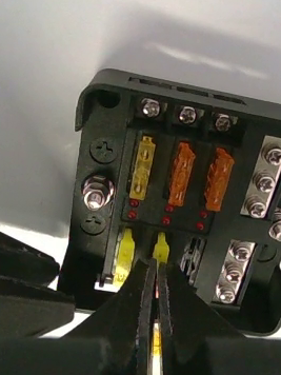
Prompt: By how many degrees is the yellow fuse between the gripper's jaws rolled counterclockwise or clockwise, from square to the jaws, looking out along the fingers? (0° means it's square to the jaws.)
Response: 15 deg clockwise

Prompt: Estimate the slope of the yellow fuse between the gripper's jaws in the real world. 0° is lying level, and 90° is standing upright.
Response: 4 deg

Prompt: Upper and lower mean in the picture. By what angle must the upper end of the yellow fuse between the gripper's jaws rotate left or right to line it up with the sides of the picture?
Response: turn it 12 deg left

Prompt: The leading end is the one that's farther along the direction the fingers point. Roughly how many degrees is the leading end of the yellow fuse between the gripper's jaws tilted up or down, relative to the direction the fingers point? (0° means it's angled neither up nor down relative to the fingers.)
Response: 65 deg up

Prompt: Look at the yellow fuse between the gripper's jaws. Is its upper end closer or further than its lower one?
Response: closer

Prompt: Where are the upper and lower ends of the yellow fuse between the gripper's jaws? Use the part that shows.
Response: column 149, row 136 and column 135, row 199

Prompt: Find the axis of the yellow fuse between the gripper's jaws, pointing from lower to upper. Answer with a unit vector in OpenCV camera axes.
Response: (0.21, -0.91, -0.36)

